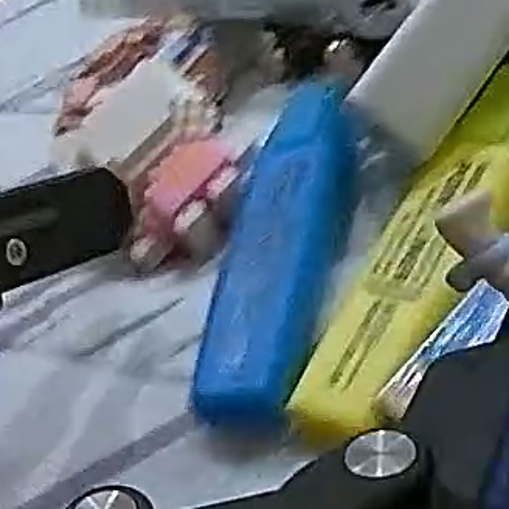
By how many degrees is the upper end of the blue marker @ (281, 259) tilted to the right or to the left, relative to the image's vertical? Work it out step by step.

Ends: upper (335, 87); lower (236, 433)
Result: 16° right.

